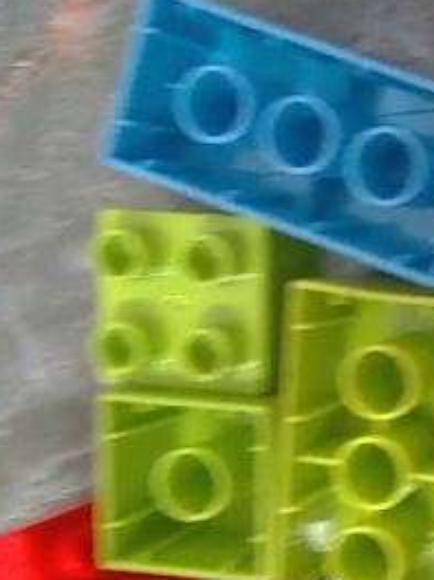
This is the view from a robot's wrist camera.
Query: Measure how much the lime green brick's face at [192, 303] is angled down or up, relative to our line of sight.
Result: Down by 6 deg.
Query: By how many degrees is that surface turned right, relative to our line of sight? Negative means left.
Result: -37
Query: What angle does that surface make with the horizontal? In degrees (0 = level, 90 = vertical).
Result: 0 deg.
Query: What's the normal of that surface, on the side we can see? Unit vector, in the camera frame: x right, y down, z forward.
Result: x=-0.58, y=0.07, z=-0.81
